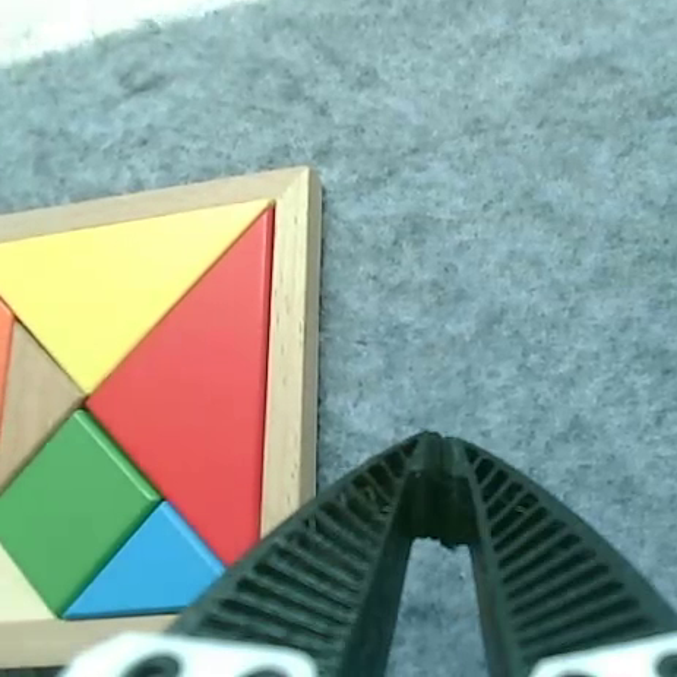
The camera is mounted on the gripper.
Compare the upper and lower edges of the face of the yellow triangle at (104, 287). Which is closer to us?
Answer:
The lower edge
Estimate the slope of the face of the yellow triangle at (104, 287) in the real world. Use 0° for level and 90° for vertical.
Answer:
0°
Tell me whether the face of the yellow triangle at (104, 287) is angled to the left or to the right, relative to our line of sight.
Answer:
To the left
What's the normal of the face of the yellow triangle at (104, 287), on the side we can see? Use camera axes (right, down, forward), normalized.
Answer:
x=-0.38, y=-0.29, z=-0.88
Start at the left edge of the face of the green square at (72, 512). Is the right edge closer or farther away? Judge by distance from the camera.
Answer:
Closer
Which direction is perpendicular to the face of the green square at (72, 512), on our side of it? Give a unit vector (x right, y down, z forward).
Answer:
x=-0.40, y=-0.28, z=-0.87
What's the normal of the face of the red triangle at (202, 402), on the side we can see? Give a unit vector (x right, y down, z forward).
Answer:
x=-0.37, y=-0.29, z=-0.88
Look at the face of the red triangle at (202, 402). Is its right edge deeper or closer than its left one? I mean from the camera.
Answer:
Closer
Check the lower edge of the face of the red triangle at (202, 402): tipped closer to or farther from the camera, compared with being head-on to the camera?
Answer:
Closer to the camera
